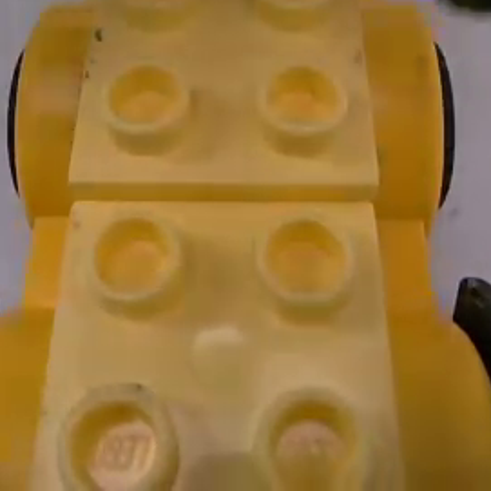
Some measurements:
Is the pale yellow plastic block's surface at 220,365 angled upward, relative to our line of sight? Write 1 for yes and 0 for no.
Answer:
1
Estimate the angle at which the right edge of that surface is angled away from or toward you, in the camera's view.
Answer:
1 deg toward.
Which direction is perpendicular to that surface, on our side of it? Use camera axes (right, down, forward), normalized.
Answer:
[0.01, -0.34, -0.94]
